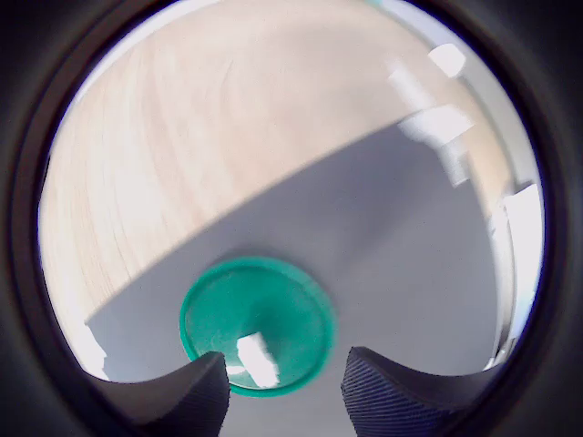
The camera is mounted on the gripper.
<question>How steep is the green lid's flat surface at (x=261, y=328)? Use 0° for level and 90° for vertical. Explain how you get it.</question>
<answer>Normal (right, down, forward): (0.11, -0.11, -0.99)
Up: (0.11, -0.11, -0.99)
Result: 0 deg</answer>
